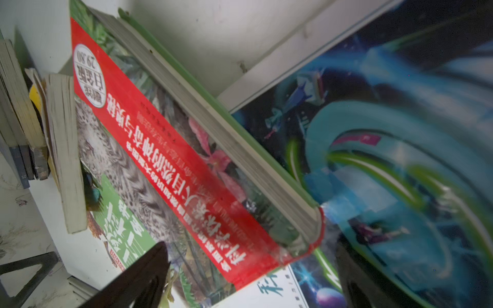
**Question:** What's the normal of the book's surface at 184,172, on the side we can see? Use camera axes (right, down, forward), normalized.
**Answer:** (-0.45, 0.29, -0.84)

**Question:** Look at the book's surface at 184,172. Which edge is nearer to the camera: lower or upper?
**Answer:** Upper

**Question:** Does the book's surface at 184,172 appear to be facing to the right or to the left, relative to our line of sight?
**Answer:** Left

